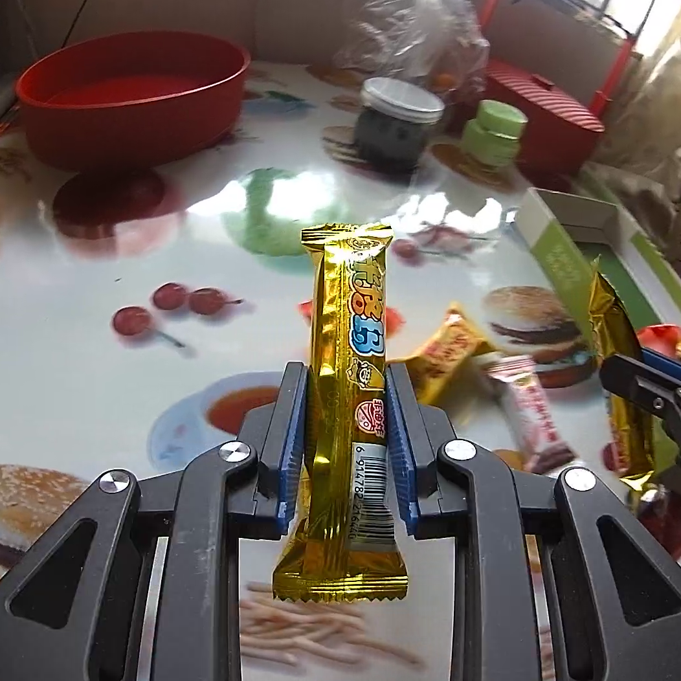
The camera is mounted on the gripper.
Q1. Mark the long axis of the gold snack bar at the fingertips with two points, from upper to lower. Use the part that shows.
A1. 352,222 and 342,605

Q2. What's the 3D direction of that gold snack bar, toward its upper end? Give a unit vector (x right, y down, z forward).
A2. x=0.03, y=-0.89, z=0.45

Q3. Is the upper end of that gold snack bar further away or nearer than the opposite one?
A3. Further away.

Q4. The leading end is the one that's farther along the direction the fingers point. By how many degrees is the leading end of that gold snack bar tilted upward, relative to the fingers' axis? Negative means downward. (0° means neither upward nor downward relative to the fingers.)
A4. 38

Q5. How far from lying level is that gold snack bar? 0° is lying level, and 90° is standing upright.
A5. 6 deg.

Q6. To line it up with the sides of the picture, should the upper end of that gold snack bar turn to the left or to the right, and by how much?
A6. Turn it 1 deg left.

